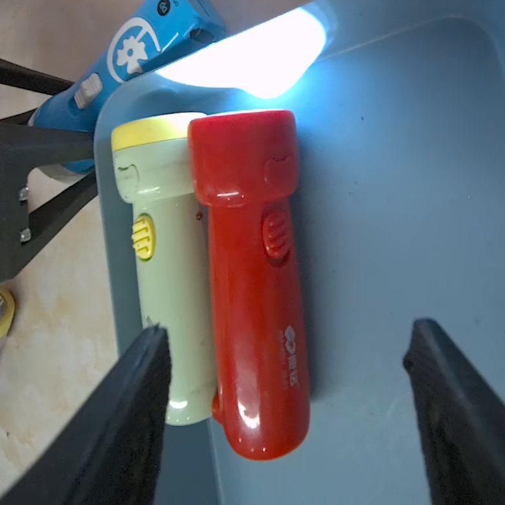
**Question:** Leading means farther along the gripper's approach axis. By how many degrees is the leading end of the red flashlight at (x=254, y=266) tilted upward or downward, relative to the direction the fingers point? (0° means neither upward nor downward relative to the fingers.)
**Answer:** 62° upward

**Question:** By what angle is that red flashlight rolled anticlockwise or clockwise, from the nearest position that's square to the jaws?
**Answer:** 6° anticlockwise

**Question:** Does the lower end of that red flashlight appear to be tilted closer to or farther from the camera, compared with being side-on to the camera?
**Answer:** farther from the camera

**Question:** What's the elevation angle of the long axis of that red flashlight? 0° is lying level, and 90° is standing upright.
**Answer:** 5°

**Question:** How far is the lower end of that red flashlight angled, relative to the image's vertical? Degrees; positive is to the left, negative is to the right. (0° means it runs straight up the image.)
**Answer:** -4

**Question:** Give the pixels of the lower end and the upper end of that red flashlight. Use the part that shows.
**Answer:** (x=269, y=459) and (x=242, y=112)

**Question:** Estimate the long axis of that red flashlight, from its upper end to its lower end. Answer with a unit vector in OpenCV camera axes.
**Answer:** (0.09, 0.96, 0.27)

